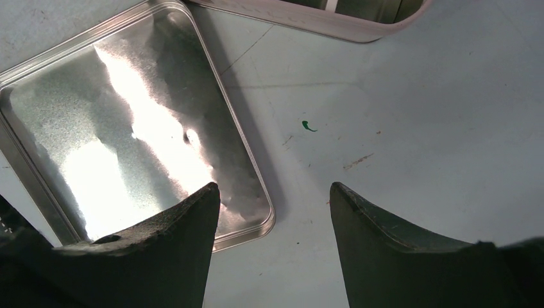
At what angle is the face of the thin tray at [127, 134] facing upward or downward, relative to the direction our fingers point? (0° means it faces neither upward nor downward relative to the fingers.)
up by 35°
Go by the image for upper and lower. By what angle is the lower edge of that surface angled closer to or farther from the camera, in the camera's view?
farther by 14°
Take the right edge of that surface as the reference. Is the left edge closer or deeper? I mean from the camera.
deeper
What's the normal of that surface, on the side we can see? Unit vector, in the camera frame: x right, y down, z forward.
(-0.09, 0.27, -0.96)
